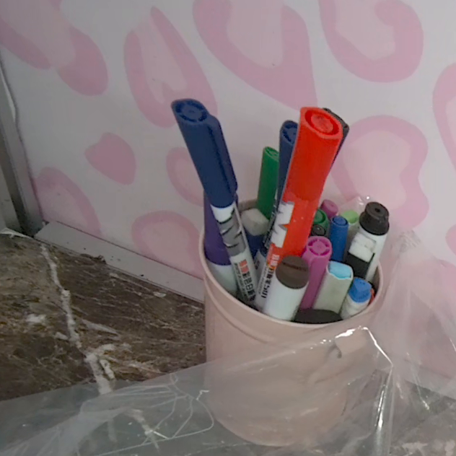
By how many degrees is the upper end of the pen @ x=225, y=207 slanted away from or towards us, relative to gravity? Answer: towards us by 9°
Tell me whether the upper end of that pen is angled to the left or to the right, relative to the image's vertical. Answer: to the left
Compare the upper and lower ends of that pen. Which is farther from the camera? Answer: the lower end
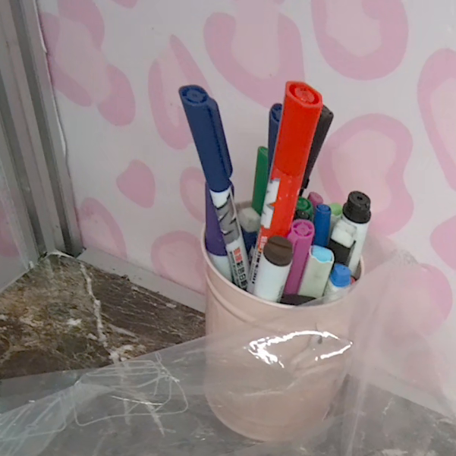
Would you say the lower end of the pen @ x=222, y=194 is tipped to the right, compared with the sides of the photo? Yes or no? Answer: yes
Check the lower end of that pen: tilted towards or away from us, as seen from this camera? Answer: away from us
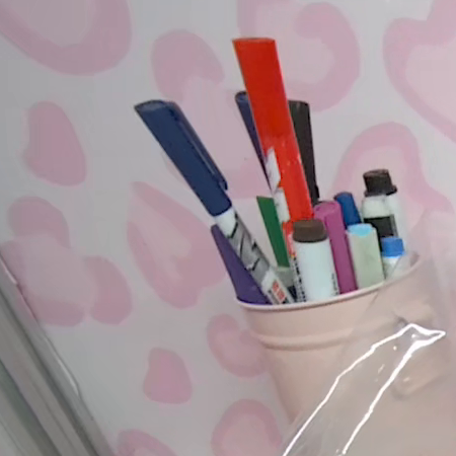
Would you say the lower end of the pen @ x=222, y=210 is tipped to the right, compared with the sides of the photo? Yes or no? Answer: yes
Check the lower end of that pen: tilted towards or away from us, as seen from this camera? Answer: away from us
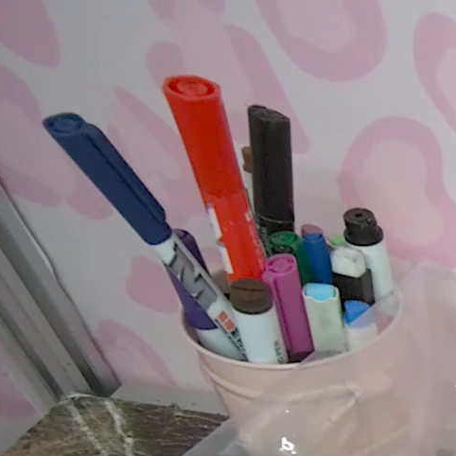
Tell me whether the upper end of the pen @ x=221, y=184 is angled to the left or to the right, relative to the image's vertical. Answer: to the left
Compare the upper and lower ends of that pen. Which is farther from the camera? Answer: the lower end
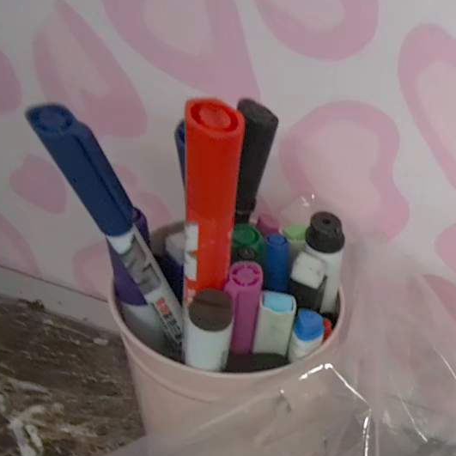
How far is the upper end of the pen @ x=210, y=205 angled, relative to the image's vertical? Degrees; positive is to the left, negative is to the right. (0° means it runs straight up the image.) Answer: -3
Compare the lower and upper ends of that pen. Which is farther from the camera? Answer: the lower end
